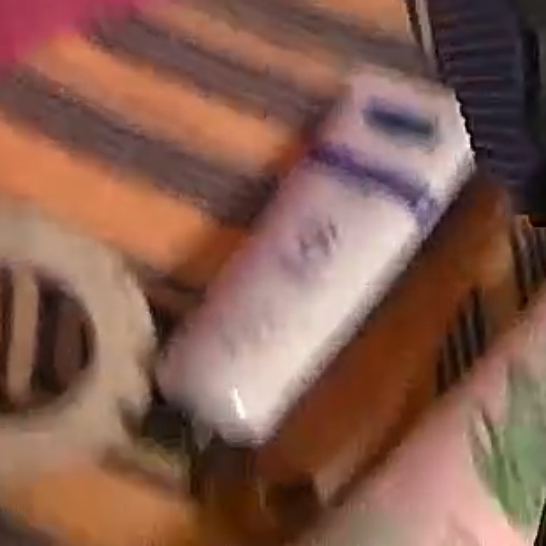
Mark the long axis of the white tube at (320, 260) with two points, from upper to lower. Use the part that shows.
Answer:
(441, 86) and (187, 424)
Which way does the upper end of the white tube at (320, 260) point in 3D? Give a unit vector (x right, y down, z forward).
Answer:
[0.53, -0.75, 0.39]
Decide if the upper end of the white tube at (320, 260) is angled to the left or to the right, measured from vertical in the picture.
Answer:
To the right.
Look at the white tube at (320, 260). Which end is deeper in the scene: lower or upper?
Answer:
The upper end.
